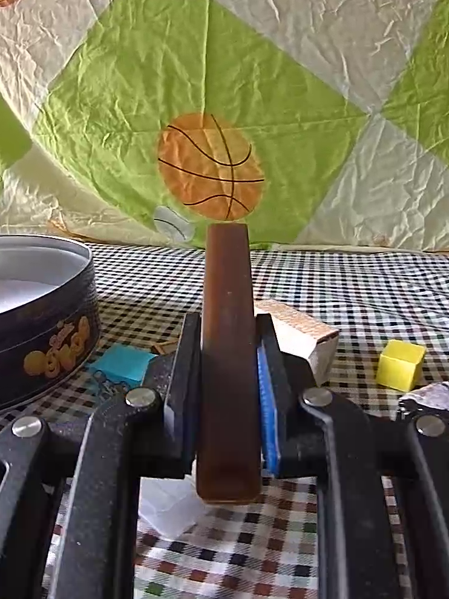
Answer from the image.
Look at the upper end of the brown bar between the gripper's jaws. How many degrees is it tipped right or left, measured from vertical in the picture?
1° left

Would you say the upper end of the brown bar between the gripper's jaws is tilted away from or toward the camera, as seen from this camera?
away

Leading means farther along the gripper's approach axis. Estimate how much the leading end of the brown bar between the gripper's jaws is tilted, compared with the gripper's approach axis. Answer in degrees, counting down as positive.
-27

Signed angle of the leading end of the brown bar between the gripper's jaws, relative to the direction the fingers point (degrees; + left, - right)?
1

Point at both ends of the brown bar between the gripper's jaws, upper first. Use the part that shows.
(225, 223) and (229, 503)

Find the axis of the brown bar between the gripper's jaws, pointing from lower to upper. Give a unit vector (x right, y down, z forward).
(-0.01, -0.80, 0.60)

